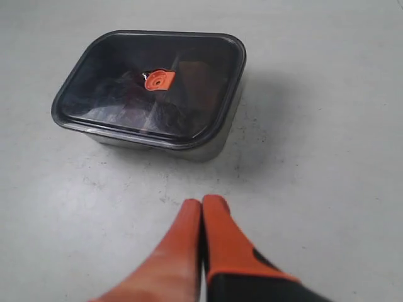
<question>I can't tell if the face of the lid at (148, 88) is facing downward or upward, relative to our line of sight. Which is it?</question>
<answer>Upward.</answer>
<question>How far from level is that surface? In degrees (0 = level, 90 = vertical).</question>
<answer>2°.</answer>
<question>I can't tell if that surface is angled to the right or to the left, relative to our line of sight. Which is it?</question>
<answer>To the left.</answer>
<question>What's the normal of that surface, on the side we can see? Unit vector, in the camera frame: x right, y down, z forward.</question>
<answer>x=-0.25, y=-0.48, z=-0.84</answer>
